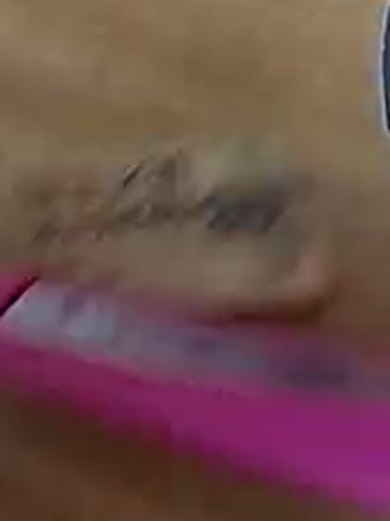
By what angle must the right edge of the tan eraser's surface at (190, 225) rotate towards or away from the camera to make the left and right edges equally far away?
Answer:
Turn it 1 degree towards the camera.
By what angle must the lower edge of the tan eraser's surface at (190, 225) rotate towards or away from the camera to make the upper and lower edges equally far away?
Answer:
Turn it 19 degrees away from the camera.
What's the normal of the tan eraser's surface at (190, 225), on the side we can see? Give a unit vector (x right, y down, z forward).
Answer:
[0.02, -0.30, -0.95]
